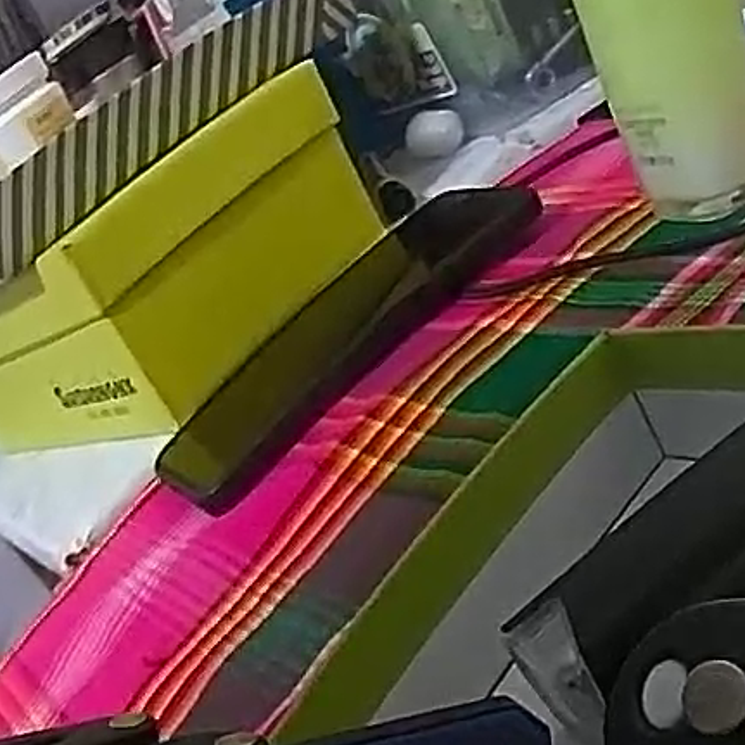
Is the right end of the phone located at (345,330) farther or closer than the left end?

farther

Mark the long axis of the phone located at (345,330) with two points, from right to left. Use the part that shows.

(527,179) and (178,497)

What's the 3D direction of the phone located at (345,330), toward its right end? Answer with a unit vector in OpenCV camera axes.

x=0.72, y=-0.65, z=0.24

